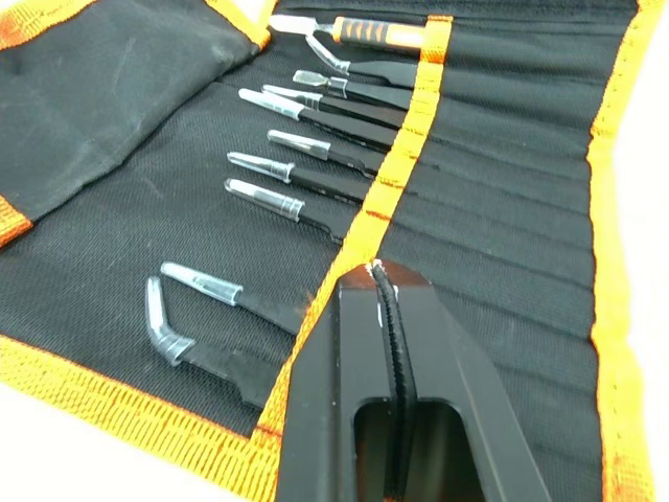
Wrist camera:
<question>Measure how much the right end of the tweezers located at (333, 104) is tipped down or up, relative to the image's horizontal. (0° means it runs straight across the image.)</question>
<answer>13° down.</answer>
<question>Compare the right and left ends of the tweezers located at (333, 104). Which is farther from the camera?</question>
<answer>Left.</answer>
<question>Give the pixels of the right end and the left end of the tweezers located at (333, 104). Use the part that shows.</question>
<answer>(403, 121) and (262, 88)</answer>
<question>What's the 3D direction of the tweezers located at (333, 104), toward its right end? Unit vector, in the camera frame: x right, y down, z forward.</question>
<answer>[0.94, 0.29, -0.19]</answer>
